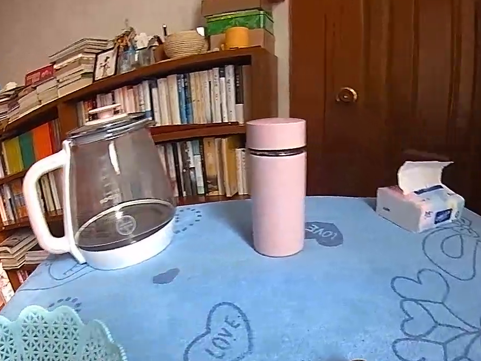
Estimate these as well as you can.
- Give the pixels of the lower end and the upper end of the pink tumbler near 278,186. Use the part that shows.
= 280,256 and 276,118
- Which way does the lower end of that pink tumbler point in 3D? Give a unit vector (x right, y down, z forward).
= (0.08, 0.96, 0.27)
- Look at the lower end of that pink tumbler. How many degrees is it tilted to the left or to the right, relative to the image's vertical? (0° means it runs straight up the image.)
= To the right by 2°.
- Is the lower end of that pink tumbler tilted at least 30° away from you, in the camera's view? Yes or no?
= No.
